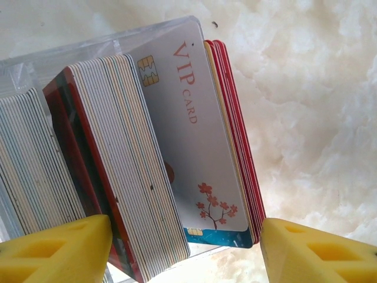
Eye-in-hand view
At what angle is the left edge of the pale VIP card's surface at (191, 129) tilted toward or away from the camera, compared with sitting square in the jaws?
28 deg away.
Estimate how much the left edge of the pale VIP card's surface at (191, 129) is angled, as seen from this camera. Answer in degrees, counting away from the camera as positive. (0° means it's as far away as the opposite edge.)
27
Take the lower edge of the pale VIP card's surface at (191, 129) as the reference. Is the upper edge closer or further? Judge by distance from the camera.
Closer.
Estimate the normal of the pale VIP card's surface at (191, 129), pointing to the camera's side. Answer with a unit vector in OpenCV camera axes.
(-0.46, 0.22, -0.86)
